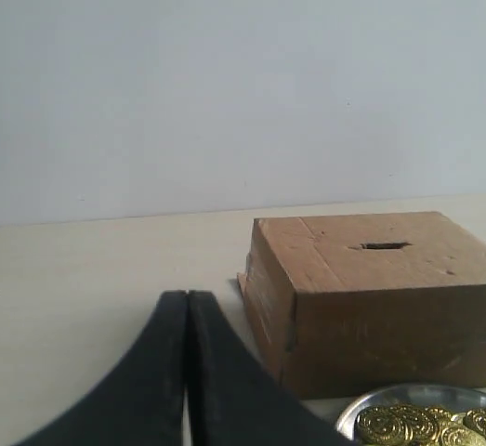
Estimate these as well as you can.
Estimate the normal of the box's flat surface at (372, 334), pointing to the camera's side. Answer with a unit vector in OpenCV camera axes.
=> x=0.21, y=0.43, z=-0.88
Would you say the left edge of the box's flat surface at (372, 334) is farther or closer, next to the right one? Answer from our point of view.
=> closer
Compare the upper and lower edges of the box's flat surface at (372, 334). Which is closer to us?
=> upper
